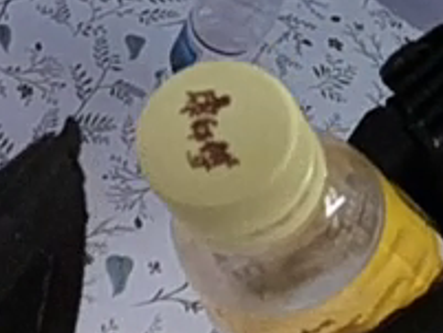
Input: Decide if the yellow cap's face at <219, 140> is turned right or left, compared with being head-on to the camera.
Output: Left
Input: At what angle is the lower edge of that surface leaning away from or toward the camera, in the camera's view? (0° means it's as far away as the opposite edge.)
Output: Toward by 18 degrees
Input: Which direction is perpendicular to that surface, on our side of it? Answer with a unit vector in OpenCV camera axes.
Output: (-0.32, -0.25, -0.91)
